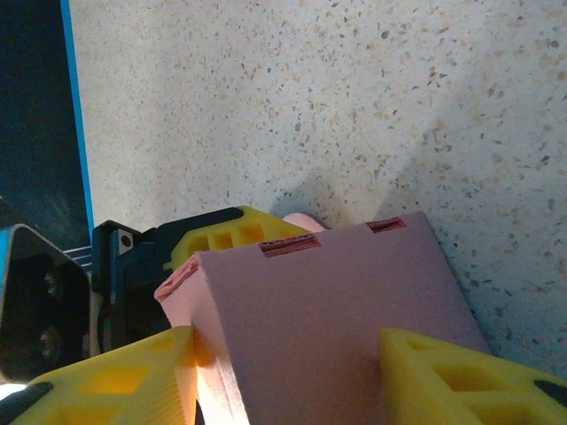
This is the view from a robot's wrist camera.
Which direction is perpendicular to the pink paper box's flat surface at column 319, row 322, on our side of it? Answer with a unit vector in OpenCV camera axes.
(0.50, -0.44, -0.75)
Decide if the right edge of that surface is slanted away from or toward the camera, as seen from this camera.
away from the camera
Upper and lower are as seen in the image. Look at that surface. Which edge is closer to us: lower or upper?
the lower edge
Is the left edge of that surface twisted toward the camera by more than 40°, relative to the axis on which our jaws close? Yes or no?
no
